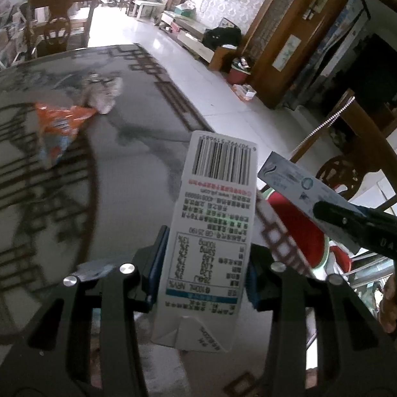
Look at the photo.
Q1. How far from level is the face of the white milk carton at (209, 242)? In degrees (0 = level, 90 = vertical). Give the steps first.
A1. Normal (right, down, forward): [0.06, -0.28, -0.96]
Up: [0.31, -0.46, -0.83]
Result: 19 degrees

